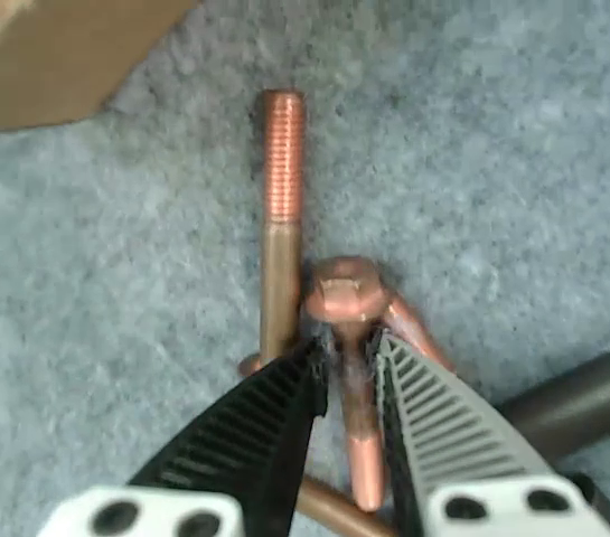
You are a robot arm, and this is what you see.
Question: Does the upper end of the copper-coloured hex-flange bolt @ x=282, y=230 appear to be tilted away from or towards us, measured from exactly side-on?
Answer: towards us

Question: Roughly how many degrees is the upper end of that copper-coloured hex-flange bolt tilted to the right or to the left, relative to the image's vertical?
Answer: 2 degrees to the right

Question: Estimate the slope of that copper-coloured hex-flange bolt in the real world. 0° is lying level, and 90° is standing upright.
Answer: 2 degrees

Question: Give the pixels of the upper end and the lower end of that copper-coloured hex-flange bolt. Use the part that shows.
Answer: x=287, y=90 and x=276, y=364

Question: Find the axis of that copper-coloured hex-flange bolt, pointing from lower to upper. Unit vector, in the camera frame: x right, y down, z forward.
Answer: [0.05, -0.94, -0.33]

